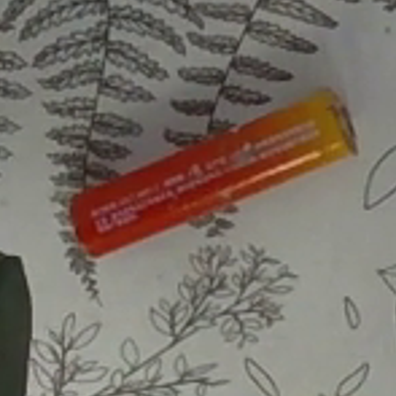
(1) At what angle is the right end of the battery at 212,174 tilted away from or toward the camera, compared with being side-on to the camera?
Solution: toward by 11 deg
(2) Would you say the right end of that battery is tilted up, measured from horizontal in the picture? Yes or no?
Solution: yes
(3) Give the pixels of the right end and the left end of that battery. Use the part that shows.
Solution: 347,114 and 76,234
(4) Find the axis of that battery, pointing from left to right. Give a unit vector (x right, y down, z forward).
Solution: [0.90, -0.39, -0.21]
